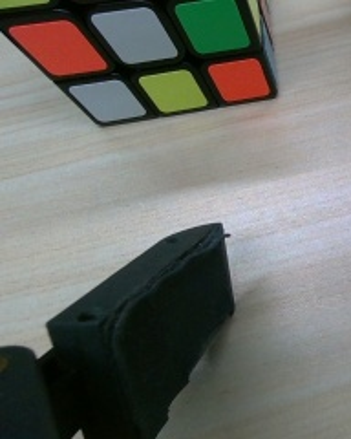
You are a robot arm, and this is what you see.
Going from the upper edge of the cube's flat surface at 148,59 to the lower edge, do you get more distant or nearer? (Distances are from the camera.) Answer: more distant
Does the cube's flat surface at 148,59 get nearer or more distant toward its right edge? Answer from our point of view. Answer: nearer
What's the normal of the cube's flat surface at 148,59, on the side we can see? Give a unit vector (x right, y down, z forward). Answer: x=-0.08, y=0.86, z=-0.50
